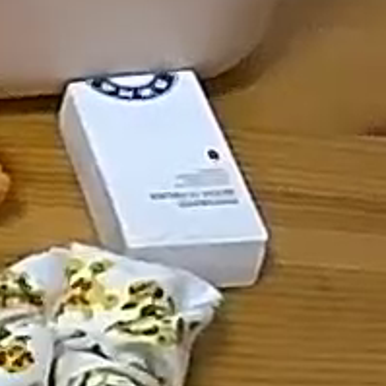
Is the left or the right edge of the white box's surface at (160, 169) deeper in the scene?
The right edge.
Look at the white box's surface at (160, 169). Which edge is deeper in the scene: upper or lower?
The upper edge.
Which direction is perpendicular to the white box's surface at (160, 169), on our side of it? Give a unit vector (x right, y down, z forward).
x=0.11, y=-0.76, z=-0.64
